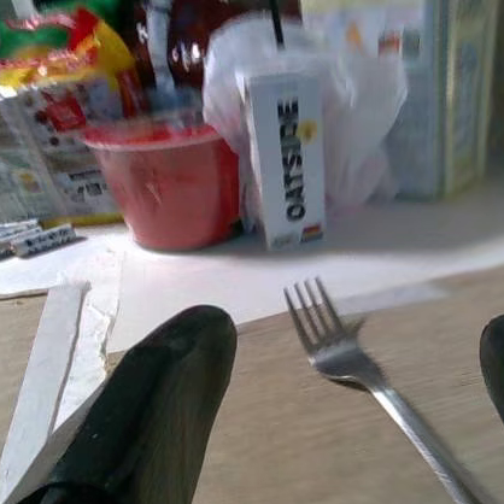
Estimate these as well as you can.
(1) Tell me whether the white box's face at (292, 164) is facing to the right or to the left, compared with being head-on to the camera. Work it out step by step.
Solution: Normal (right, down, forward): x=0.24, y=0.46, z=-0.86
Result: To the right.
